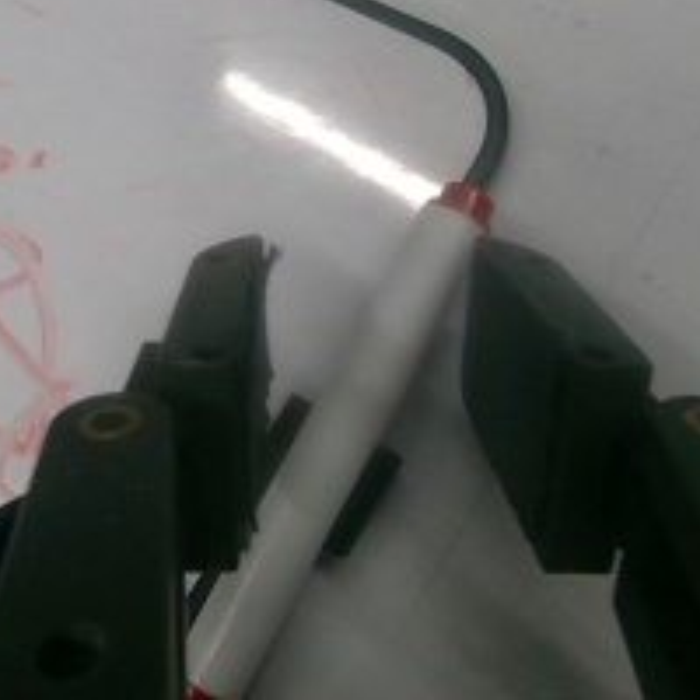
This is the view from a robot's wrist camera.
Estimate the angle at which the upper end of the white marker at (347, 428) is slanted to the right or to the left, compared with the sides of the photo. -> 28° to the right.
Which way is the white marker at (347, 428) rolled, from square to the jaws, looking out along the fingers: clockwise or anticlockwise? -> Clockwise.
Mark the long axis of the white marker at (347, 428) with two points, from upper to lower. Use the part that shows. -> (474, 189) and (206, 692)
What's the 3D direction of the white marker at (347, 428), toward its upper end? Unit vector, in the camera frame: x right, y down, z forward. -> [0.47, -0.86, 0.20]
